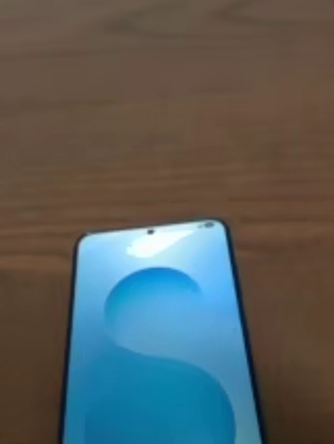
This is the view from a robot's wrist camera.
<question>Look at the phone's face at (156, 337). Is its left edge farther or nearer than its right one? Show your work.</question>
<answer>Normal (right, down, forward): x=-0.11, y=-0.70, z=-0.71
Result: Farther</answer>
